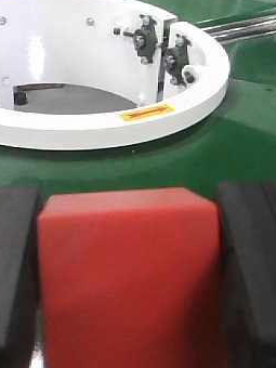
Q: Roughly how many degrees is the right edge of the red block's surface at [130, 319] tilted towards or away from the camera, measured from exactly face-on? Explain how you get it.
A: Normal (right, down, forward): [0.12, 0.36, -0.92]
Result: away from the camera by 7°
